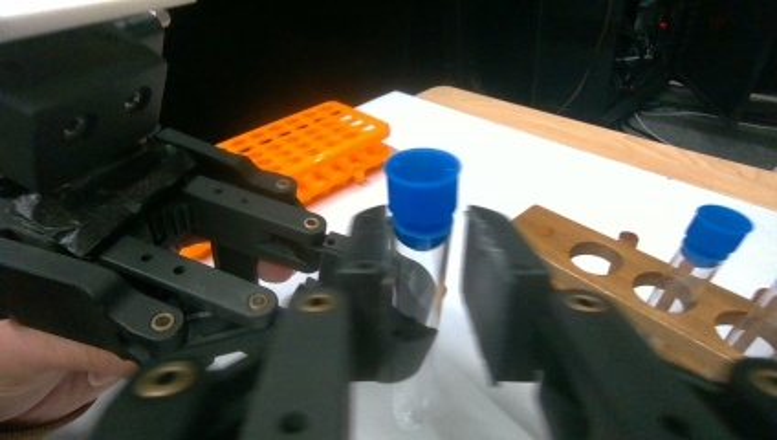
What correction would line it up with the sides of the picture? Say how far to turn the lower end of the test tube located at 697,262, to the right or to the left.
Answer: turn it 31 degrees right
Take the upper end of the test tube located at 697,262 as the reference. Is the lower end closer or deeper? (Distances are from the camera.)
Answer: deeper
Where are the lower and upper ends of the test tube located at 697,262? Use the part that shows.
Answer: 667,312 and 729,208
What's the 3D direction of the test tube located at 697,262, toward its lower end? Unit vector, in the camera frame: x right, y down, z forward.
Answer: (0.09, 0.76, 0.64)
